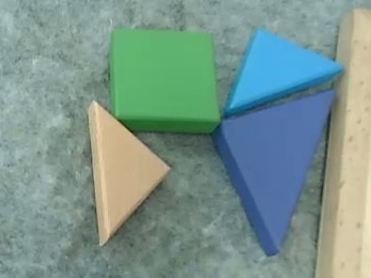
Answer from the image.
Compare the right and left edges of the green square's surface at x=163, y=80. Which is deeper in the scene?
the right edge
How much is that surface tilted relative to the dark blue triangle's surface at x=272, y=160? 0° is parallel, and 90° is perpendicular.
1 degree
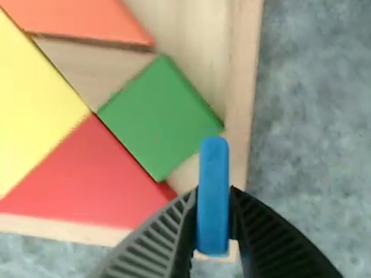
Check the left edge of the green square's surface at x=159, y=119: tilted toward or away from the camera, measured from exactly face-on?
away from the camera
